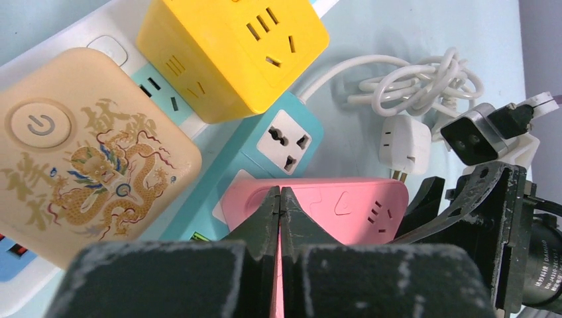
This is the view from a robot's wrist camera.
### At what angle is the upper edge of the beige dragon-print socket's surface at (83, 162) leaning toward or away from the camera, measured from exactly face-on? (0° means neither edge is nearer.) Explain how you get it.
Normal (right, down, forward): [0.55, 0.03, -0.83]
Result: 2° toward

